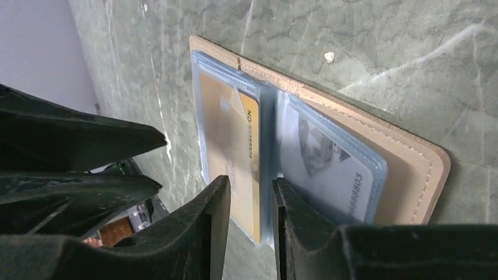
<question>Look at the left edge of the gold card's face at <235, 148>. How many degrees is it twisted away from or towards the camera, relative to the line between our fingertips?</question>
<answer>55 degrees away from the camera</answer>
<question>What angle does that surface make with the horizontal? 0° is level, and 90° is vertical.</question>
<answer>1 degree</answer>
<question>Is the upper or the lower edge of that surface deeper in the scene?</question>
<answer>the lower edge</answer>
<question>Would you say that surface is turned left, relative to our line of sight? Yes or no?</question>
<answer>yes</answer>
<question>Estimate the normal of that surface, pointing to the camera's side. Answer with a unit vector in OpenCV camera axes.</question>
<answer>x=-0.85, y=0.29, z=-0.45</answer>
